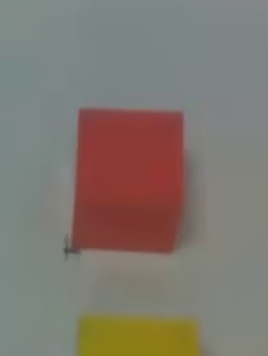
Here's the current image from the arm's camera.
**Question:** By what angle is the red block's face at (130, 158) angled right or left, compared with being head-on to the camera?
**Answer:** 7 degrees right

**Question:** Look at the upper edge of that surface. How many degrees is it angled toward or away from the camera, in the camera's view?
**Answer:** 33 degrees away from the camera

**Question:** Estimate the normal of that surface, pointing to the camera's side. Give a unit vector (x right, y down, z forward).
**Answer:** [0.10, -0.53, -0.84]

